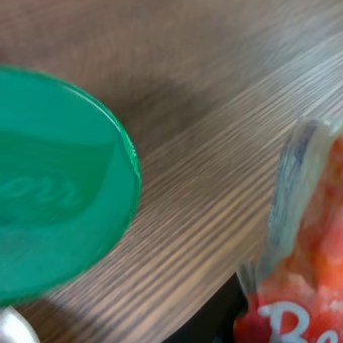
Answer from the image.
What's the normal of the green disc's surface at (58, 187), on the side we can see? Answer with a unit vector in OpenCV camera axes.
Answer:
[0.09, 0.06, -0.99]
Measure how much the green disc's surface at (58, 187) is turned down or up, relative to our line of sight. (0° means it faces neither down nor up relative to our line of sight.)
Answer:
5° down
